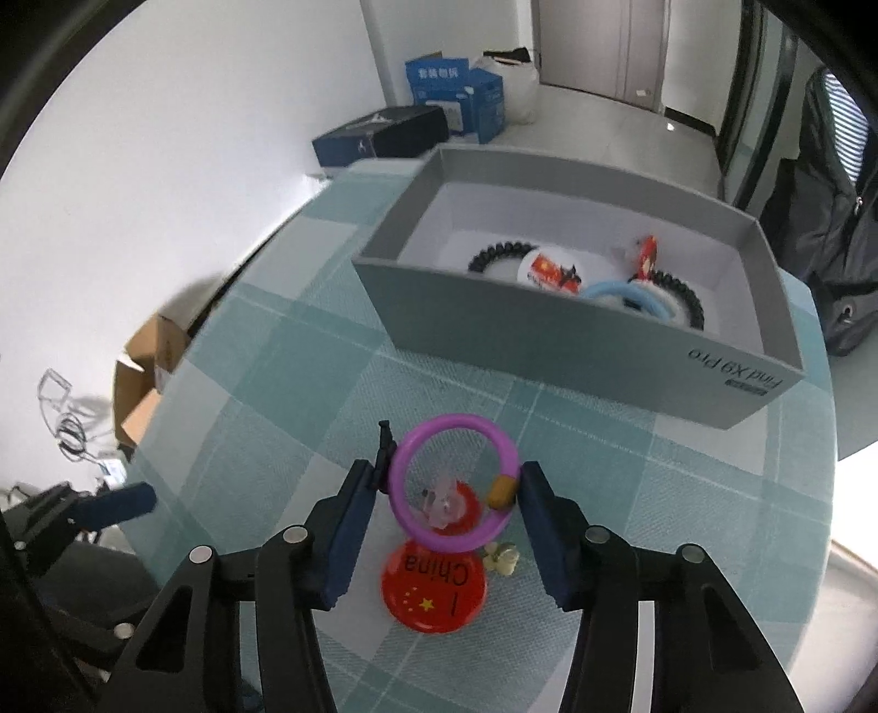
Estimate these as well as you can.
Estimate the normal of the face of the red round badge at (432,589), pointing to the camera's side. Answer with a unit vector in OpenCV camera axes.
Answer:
(-0.11, -0.53, -0.84)
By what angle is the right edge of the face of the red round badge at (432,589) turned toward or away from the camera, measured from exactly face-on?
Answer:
7° toward the camera
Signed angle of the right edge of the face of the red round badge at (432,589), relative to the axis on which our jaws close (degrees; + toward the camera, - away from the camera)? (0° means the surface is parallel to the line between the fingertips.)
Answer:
5
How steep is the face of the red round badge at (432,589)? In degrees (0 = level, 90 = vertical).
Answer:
3°
